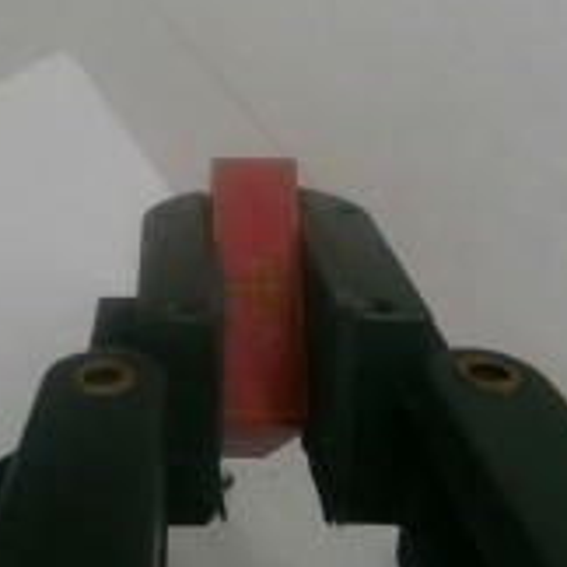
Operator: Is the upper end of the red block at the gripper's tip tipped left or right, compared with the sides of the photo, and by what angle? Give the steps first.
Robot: Ends: upper (259, 157); lower (266, 456)
Result: left by 1 deg
